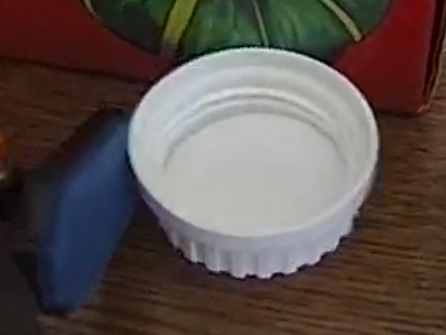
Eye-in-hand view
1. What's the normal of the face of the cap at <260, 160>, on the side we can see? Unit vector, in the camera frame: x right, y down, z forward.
x=-0.11, y=-0.54, z=-0.83
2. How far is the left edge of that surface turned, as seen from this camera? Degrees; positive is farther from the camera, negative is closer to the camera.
6
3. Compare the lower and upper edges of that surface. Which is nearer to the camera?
The lower edge.
